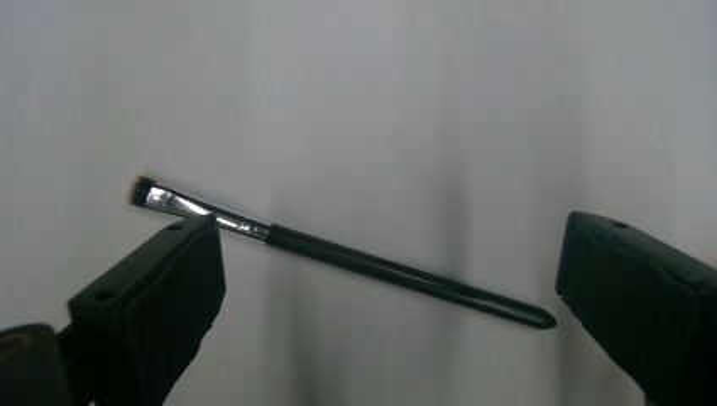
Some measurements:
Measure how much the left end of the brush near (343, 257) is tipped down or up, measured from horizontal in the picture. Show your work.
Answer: Ends: left (132, 189); right (555, 324)
Result: 18° up
